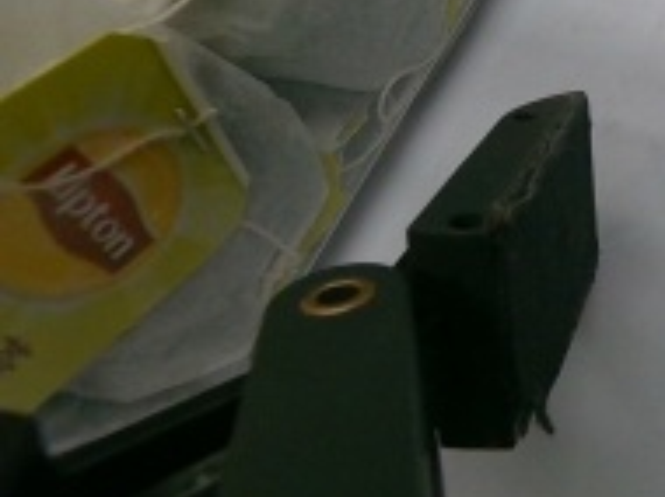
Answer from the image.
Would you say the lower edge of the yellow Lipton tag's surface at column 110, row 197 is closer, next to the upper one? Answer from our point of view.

No.

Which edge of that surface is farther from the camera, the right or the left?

The right edge.

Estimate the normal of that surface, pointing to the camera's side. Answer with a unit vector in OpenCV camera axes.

x=0.73, y=0.37, z=-0.58

